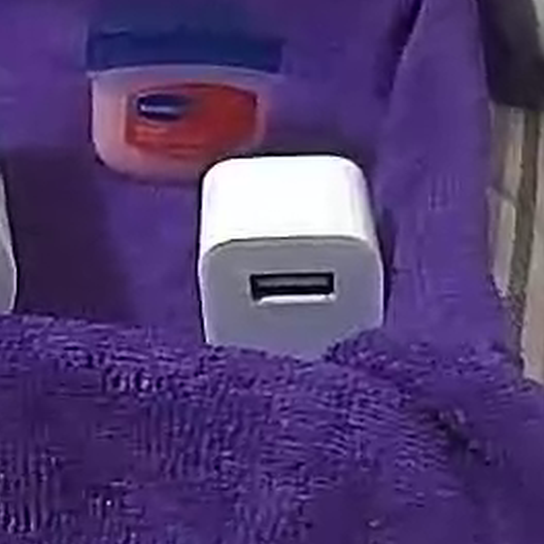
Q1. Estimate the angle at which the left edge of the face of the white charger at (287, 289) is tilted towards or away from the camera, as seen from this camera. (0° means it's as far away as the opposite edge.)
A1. 3 deg away

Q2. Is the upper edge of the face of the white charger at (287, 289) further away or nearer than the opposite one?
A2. Nearer

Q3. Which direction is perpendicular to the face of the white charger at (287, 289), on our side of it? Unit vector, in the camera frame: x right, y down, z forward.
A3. (-0.05, 0.38, -0.93)

